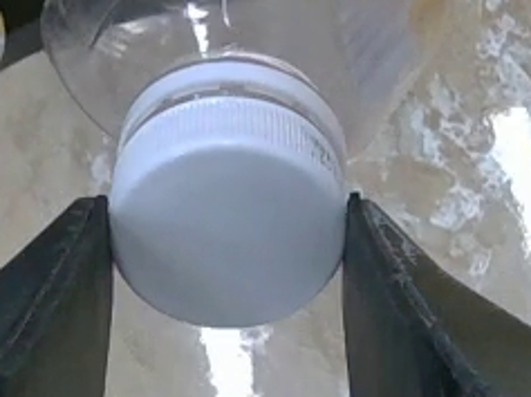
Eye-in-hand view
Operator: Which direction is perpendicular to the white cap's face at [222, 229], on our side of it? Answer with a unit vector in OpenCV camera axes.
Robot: (0.06, 0.49, -0.87)
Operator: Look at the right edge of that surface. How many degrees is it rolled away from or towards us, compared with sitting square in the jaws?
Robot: 2 degrees away from us
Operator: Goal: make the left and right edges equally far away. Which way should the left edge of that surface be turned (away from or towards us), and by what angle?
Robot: Turn it 1 degree away from us
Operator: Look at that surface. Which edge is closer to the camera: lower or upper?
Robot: The upper edge
